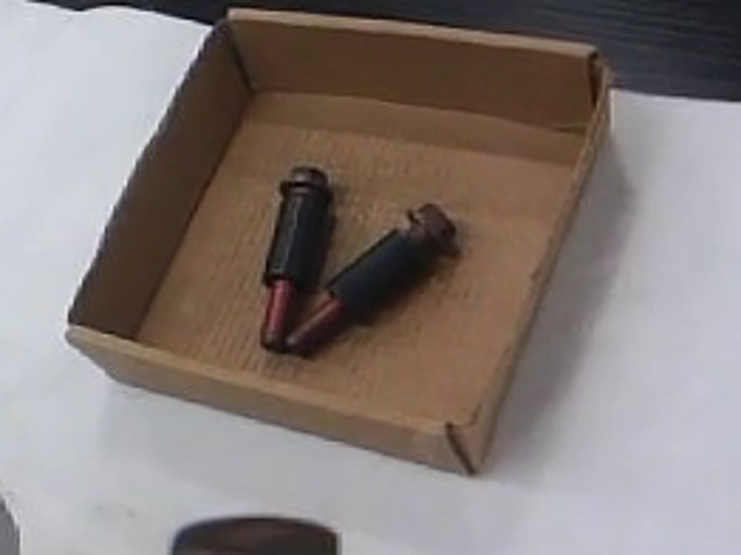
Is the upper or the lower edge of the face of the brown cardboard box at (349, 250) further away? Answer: Upper
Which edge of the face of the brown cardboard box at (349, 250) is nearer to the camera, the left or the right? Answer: Right
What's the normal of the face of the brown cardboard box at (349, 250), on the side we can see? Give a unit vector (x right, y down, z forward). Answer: [-0.25, -0.51, -0.82]
